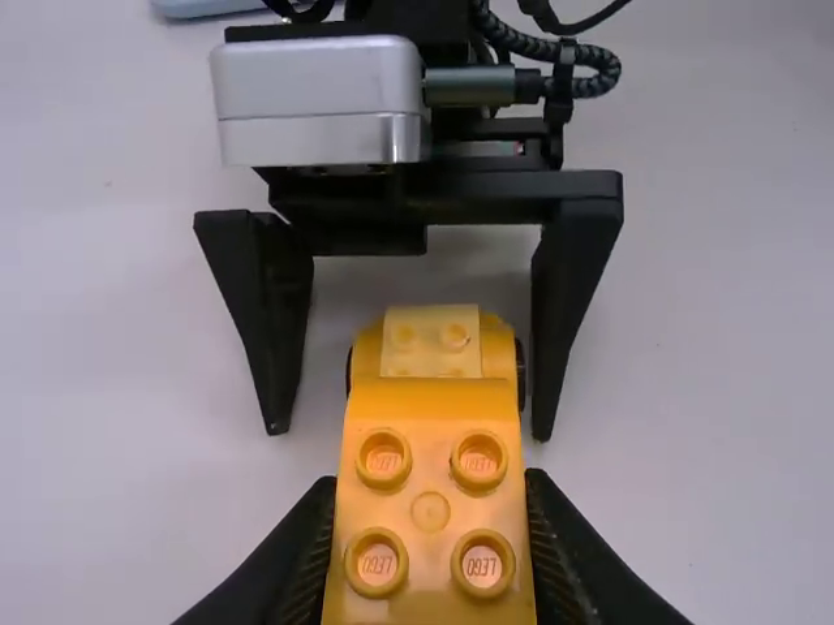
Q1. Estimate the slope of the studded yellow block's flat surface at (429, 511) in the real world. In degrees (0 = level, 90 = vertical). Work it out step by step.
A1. Normal (right, down, forward): (-0.01, -0.59, -0.81)
Up: (-0.09, -0.57, -0.81)
Result: 5°.

